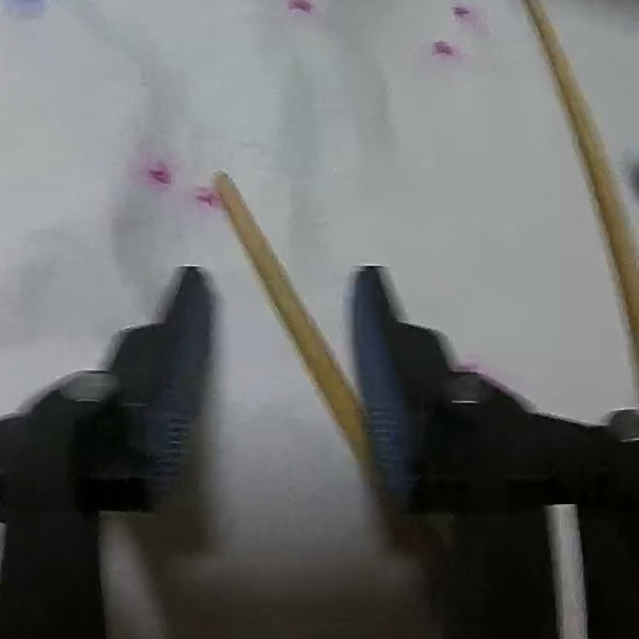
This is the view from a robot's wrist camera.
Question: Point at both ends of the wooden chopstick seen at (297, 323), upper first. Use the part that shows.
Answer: (217, 172) and (379, 470)

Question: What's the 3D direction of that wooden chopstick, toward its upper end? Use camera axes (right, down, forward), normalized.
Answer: [-0.48, -0.88, 0.07]

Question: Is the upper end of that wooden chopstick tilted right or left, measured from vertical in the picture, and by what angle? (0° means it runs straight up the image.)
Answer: left by 28°

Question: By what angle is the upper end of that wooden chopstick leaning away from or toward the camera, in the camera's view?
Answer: away from the camera by 5°

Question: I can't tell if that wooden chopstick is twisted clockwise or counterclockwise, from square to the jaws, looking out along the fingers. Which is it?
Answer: counterclockwise

